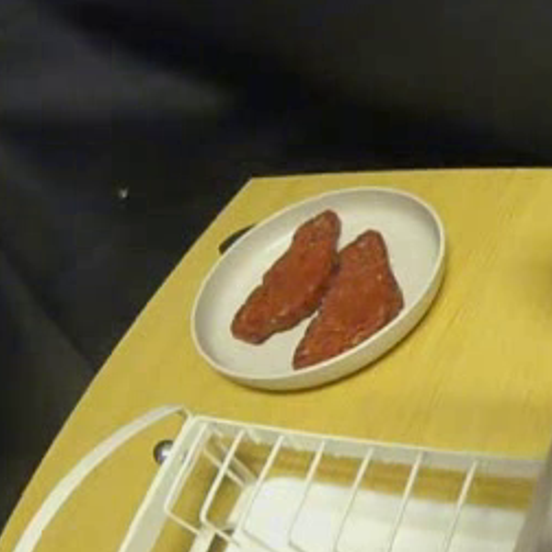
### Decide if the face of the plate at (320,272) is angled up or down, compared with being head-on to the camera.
Up

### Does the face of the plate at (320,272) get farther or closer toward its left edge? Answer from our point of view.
Farther

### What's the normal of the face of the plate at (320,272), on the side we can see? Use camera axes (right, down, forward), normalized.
(-0.44, -0.70, -0.57)

